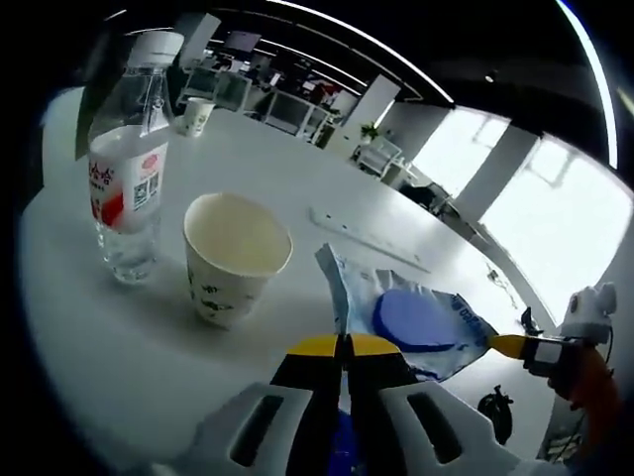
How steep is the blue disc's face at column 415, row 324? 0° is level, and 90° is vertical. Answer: 3 degrees.
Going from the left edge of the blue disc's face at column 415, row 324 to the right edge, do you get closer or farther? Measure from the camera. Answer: Farther.
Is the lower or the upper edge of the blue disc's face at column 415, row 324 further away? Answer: Upper.
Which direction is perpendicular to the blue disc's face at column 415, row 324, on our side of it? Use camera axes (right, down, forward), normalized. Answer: (0.40, -0.74, -0.54)
